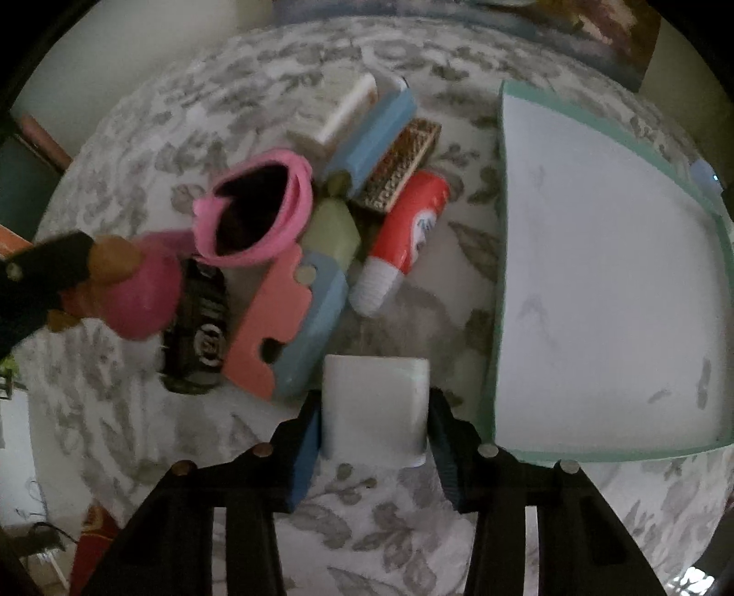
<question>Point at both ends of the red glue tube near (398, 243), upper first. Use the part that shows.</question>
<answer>(436, 174) and (359, 314)</answer>
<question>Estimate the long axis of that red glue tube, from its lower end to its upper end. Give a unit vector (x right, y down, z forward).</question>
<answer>x=0.47, y=-0.88, z=0.02</answer>
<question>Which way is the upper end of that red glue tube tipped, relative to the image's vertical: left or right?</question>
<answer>right</answer>
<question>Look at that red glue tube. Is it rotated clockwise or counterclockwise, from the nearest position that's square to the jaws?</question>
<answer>clockwise</answer>
